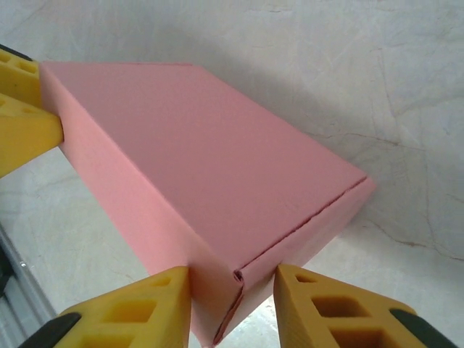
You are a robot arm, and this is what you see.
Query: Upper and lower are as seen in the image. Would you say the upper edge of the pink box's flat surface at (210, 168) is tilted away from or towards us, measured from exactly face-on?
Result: away
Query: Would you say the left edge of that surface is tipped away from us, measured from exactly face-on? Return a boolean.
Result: false
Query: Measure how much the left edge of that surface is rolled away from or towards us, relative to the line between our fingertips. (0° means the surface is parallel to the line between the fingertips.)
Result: towards by 15 degrees
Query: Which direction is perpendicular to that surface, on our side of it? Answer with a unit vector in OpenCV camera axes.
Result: (0.25, -0.76, -0.59)
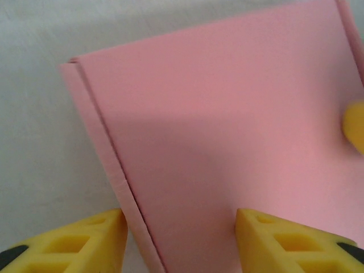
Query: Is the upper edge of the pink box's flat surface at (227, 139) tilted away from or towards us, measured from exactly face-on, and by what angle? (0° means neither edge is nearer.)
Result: away by 4 degrees
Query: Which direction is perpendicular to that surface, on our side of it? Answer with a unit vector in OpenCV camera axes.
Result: (0.35, -0.07, -0.94)
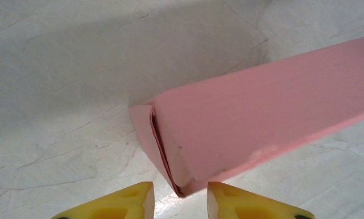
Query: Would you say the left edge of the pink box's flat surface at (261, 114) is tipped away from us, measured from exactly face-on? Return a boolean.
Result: false
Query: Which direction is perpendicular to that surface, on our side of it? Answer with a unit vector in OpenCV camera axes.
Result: (0.14, -0.56, -0.82)
